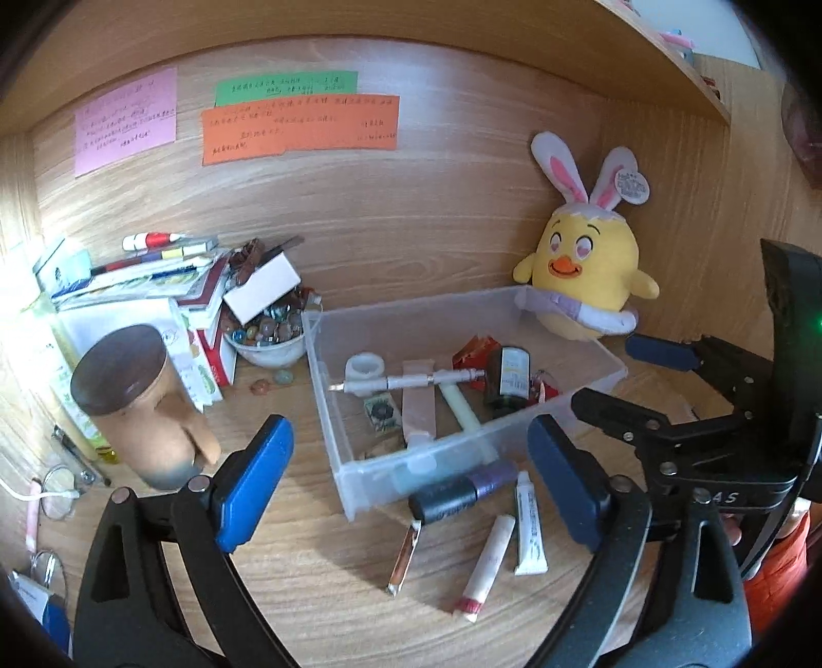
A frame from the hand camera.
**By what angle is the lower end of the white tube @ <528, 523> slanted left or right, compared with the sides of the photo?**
right by 6 degrees

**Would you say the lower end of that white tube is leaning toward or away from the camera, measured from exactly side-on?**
toward

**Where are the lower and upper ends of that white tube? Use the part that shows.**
<532, 575> and <522, 471>

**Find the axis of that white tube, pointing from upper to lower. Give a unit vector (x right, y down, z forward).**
[-0.09, 0.58, -0.81]

